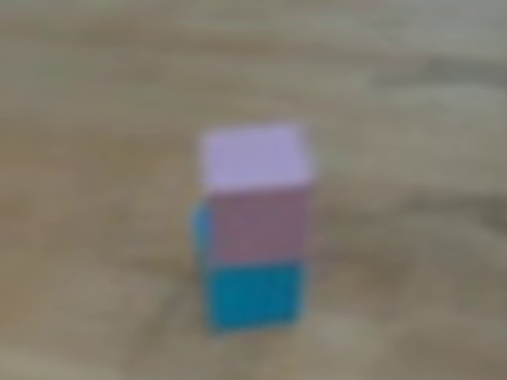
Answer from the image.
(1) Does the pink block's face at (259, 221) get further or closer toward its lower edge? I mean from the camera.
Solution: further
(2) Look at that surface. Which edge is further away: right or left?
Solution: right
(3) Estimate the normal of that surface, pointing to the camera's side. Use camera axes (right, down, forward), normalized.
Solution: x=0.13, y=0.63, z=-0.77
